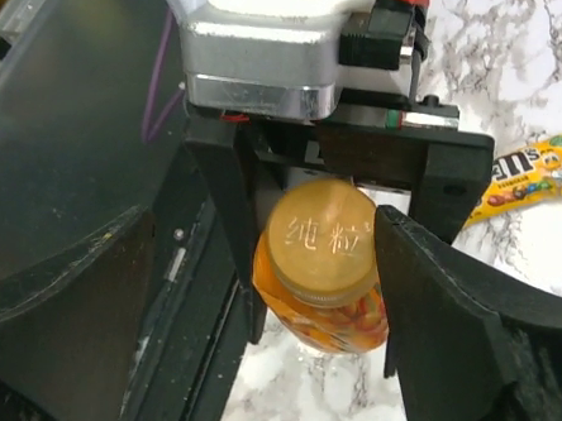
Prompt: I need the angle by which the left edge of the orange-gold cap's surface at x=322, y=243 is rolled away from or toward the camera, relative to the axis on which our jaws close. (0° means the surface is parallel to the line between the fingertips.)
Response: 8° away from the camera

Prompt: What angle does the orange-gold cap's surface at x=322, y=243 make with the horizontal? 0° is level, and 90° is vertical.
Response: 9°

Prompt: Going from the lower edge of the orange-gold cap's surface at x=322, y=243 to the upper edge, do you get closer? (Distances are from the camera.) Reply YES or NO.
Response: NO

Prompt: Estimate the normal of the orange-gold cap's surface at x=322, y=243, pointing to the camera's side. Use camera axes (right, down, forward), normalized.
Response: [-0.15, -0.32, -0.94]

